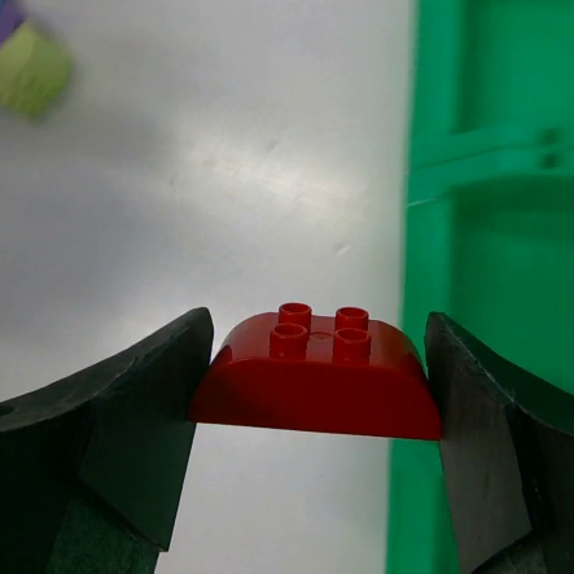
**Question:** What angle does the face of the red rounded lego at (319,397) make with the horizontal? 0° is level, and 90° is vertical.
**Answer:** 18°

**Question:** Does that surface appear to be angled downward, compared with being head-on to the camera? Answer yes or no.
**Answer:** yes

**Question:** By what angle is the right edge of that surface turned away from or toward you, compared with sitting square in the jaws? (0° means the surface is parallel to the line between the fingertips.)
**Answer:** toward me by 2°

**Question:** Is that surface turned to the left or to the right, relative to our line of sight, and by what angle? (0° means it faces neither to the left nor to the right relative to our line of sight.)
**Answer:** to the left by 5°

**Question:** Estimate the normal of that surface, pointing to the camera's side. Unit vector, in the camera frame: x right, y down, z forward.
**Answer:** [-0.13, 0.26, -0.96]

